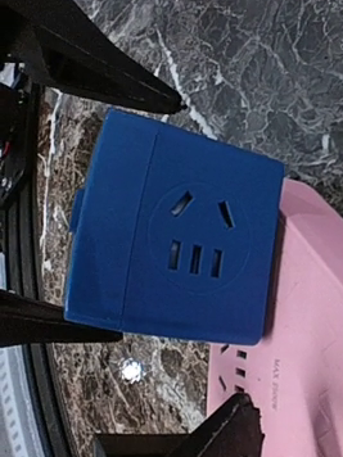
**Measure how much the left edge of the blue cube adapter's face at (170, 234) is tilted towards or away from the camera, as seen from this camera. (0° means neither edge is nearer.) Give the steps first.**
Normal (right, down, forward): [0.21, -0.06, -0.98]
Result: towards the camera by 12°

